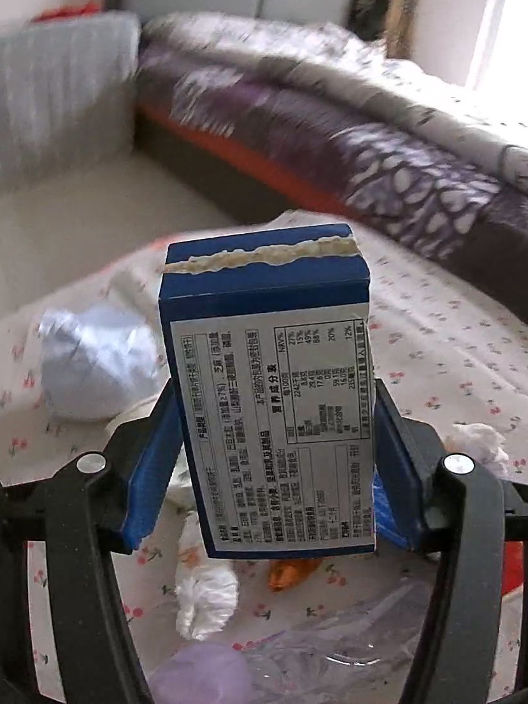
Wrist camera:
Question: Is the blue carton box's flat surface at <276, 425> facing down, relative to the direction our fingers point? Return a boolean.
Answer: False

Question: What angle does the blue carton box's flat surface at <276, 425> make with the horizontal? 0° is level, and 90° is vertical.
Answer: 55°.

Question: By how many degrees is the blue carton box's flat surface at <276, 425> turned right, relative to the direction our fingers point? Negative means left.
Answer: -3

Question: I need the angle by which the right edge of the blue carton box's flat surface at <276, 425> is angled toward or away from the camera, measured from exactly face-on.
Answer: 3° toward the camera.

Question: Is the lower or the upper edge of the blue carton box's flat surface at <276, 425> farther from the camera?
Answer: The lower edge.

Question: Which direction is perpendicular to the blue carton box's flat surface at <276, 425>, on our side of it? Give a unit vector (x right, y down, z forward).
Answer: x=-0.08, y=0.26, z=-0.96

